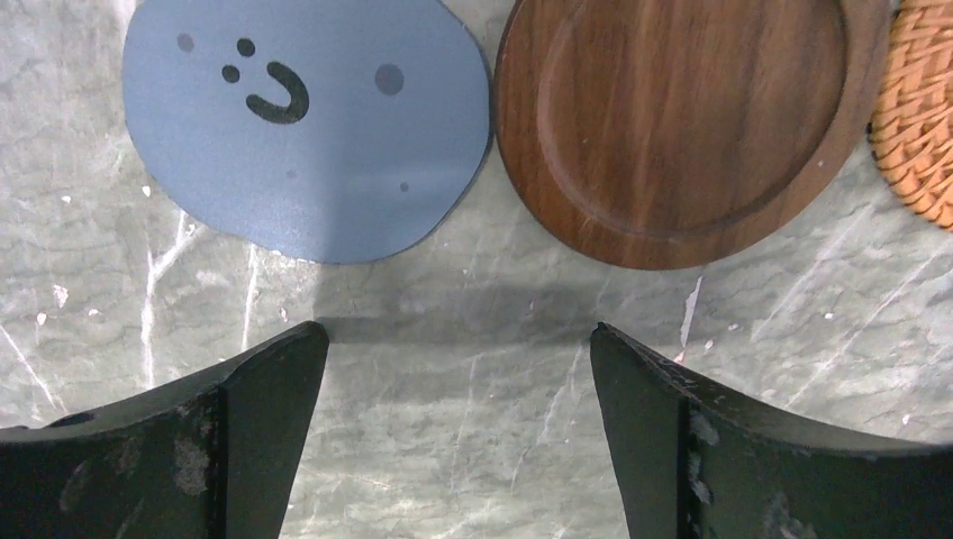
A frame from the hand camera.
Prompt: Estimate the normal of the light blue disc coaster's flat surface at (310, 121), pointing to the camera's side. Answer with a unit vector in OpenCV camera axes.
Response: [-0.01, 0.47, -0.88]

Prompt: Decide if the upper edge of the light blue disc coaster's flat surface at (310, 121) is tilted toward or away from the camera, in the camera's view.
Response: Toward the camera.

